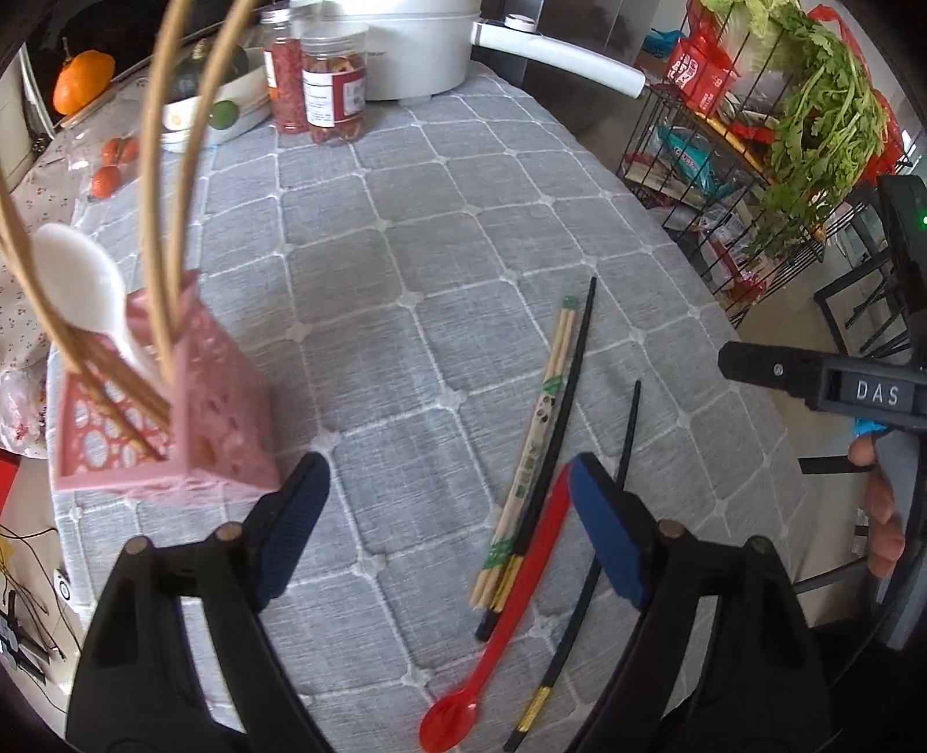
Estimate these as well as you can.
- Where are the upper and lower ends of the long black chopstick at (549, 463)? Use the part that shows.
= (594, 277) and (480, 641)
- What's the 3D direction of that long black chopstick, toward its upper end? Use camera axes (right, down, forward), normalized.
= [0.36, -0.84, 0.41]
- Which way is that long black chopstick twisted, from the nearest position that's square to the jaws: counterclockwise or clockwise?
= clockwise
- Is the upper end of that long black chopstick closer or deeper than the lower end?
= deeper
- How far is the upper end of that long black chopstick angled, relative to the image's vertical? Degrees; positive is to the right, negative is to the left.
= 17
